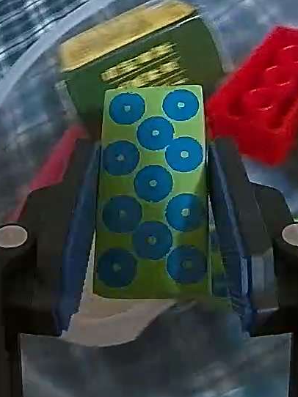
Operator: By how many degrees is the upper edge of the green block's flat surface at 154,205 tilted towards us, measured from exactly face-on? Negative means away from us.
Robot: -9
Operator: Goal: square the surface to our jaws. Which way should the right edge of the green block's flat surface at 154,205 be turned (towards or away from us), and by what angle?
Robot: Turn it away from us by 2 deg.
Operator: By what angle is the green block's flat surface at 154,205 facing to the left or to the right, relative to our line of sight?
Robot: To the left by 2 deg.
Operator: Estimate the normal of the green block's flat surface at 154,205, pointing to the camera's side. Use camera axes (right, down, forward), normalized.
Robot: x=-0.05, y=-0.17, z=-0.98
